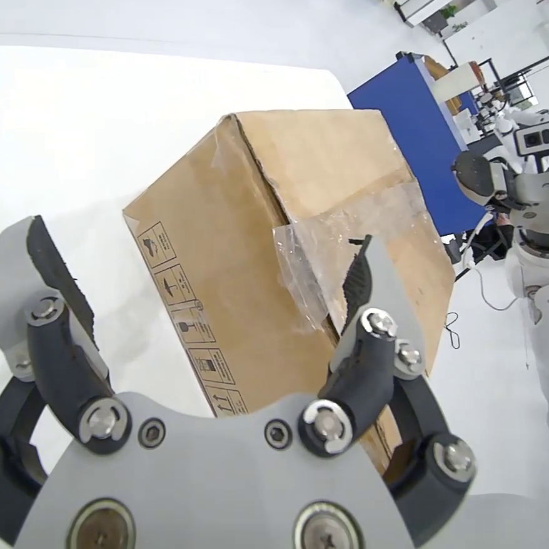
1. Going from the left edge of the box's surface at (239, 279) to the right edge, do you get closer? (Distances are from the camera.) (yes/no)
Yes
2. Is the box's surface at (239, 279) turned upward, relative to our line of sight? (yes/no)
No
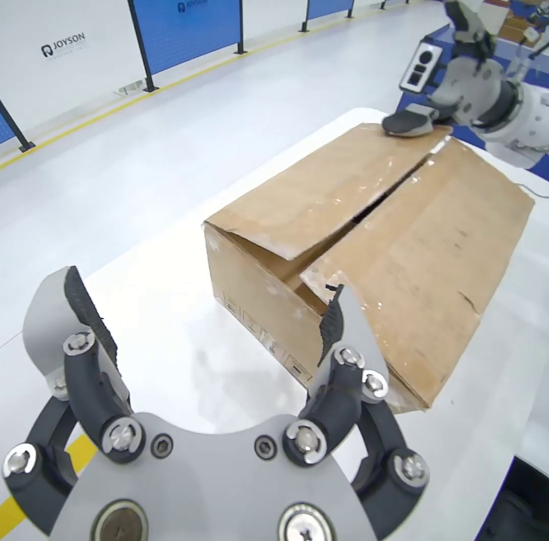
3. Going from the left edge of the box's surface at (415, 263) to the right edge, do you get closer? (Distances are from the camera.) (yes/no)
No
